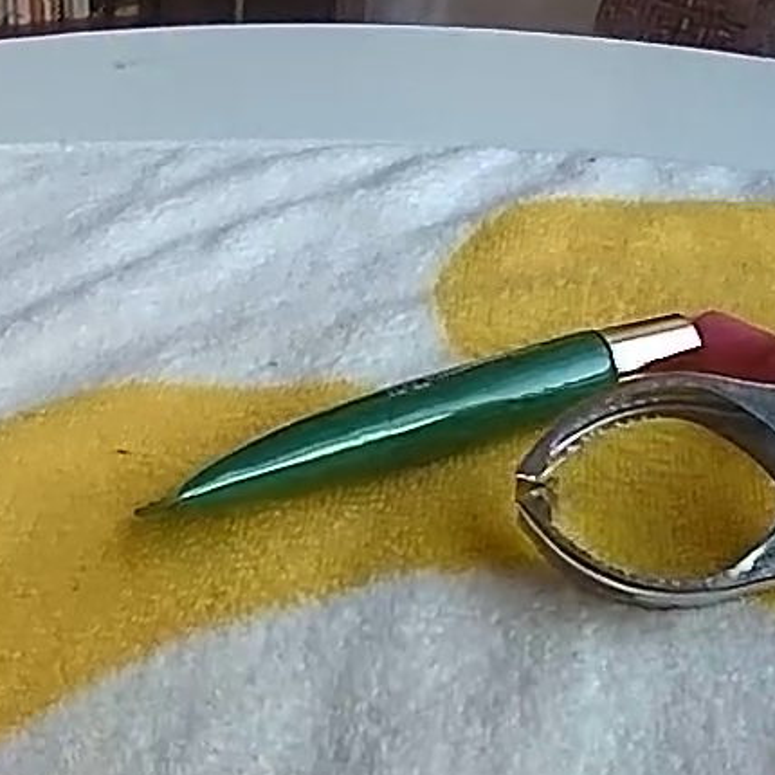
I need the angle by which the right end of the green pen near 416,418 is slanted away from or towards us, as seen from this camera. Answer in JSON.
{"direction": "away", "degrees": 22}
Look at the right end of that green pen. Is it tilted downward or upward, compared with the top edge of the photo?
Up
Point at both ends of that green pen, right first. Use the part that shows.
699,336 and 139,516
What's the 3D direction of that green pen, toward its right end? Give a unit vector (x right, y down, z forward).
x=0.91, y=-0.26, z=0.33
